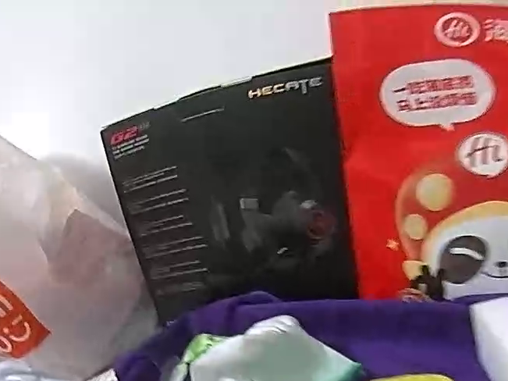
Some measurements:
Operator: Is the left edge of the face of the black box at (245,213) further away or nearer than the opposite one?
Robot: further away
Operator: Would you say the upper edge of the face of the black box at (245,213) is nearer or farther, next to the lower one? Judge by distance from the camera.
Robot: nearer
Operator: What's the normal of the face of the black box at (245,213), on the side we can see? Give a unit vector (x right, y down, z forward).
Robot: x=-0.39, y=0.25, z=-0.89
